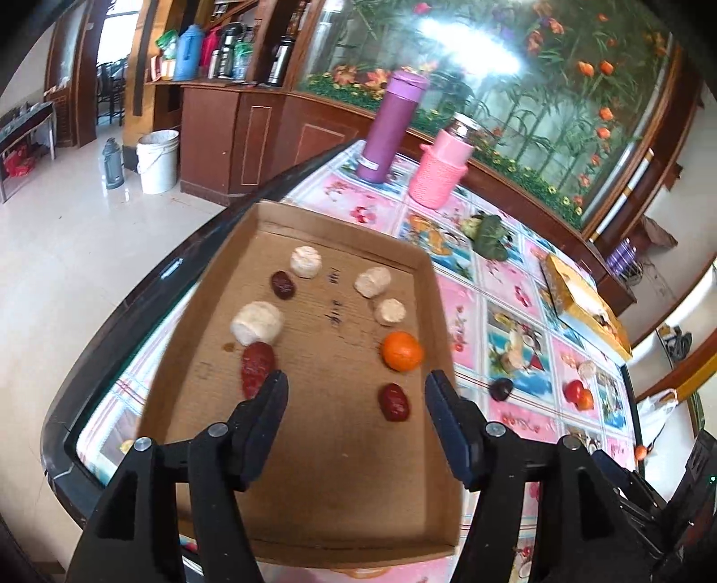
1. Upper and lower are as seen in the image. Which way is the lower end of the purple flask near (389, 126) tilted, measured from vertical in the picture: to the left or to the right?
To the left.
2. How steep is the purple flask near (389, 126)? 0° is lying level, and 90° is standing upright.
90°.
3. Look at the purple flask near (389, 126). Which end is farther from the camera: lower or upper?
The lower end.
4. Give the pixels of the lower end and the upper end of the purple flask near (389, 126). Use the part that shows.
(366, 181) and (413, 72)
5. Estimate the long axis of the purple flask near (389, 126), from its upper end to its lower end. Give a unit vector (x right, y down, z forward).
[-0.32, 0.64, 0.70]
